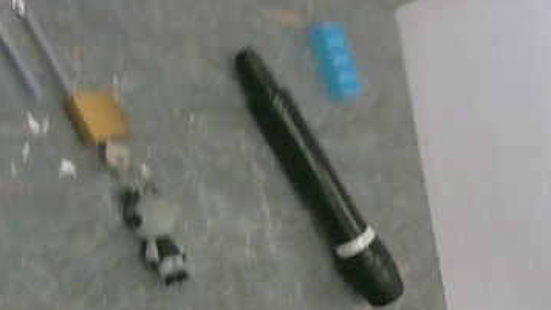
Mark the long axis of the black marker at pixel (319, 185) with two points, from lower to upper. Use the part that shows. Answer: (391, 302) and (238, 53)
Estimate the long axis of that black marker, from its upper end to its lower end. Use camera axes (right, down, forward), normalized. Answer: x=0.52, y=0.84, z=0.14
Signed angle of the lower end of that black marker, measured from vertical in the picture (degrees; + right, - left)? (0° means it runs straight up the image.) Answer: 32
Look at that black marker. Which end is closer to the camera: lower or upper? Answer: the upper end
